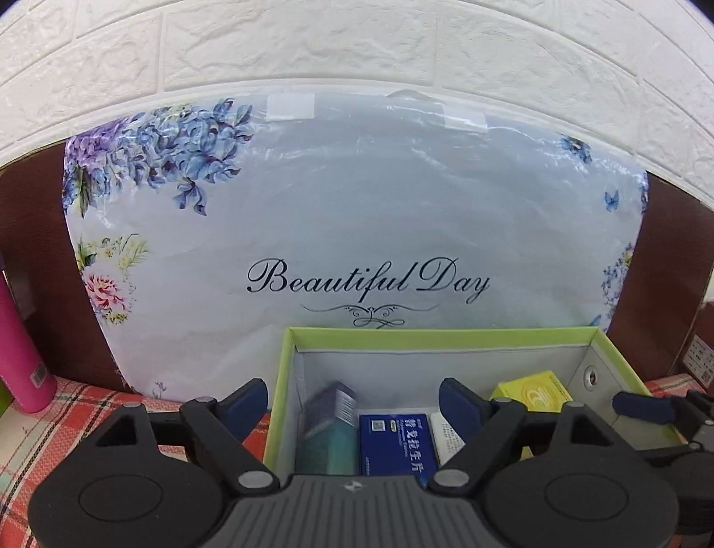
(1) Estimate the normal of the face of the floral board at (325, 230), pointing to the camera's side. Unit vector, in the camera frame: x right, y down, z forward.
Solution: [0.04, 0.41, -0.91]
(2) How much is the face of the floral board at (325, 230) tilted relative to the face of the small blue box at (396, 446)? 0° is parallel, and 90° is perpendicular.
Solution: 88 degrees
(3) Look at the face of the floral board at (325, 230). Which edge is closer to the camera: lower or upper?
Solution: The upper edge
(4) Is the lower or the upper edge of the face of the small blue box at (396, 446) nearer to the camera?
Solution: The lower edge
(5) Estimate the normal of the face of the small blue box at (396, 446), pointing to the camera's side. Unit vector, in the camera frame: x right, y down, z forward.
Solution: [0.03, -0.90, -0.44]
